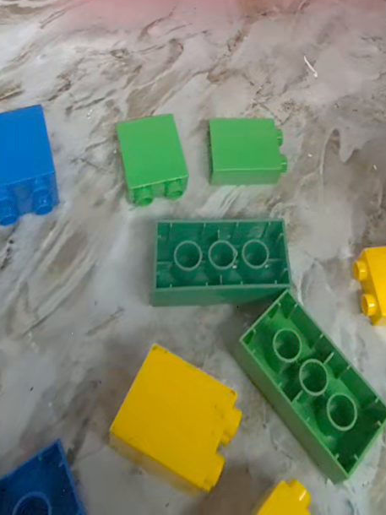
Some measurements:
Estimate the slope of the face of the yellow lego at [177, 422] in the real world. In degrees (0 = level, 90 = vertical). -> 1°
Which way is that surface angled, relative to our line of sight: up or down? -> up
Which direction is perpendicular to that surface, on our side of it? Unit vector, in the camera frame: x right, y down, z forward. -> (0.11, -0.38, -0.92)
